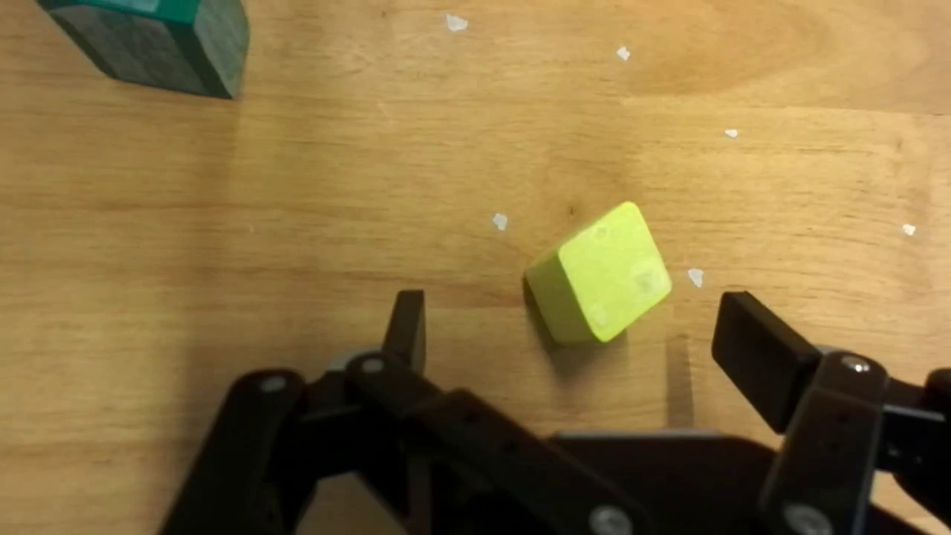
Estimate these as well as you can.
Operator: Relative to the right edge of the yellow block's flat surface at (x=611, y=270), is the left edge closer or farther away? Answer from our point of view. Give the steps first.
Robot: Normal (right, down, forward): x=0.21, y=-0.13, z=-0.97
Result: Closer
